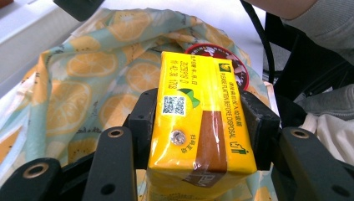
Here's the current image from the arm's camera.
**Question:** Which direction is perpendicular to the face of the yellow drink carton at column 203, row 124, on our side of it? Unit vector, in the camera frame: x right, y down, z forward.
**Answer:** [0.10, -0.61, -0.79]

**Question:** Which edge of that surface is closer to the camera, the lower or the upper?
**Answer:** lower

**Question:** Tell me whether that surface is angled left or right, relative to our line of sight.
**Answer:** right

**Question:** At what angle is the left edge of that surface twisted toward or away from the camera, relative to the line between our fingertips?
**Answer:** toward by 5°

